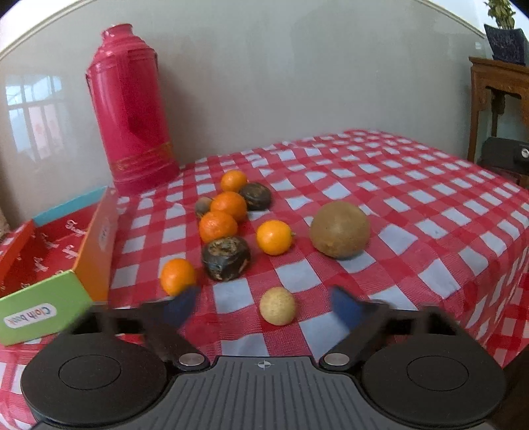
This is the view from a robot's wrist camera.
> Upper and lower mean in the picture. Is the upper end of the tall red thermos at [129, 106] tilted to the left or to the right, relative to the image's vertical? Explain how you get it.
Ends: upper [119, 24]; lower [149, 189]
Result: left
